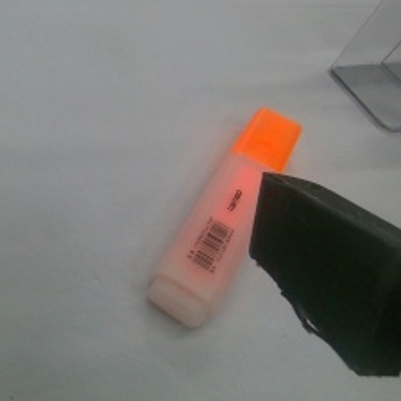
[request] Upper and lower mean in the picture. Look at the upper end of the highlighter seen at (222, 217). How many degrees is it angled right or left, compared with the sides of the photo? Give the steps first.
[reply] Ends: upper (273, 110); lower (174, 318)
Result: 26 degrees right
